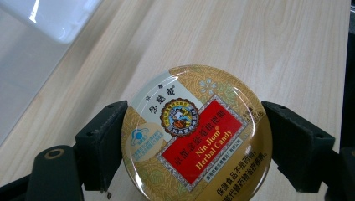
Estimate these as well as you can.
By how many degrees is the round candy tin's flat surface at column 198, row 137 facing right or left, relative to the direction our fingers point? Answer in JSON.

{"direction": "right", "degrees": 1}

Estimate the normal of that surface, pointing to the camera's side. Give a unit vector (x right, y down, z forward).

[0.01, -0.23, -0.97]

